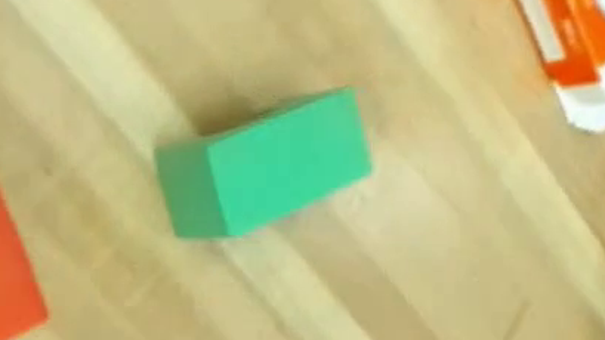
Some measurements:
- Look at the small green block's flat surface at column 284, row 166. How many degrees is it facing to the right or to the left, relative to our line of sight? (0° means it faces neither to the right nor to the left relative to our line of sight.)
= To the right by 37 degrees.
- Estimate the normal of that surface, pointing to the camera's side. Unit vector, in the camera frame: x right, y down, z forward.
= [0.61, -0.06, -0.79]
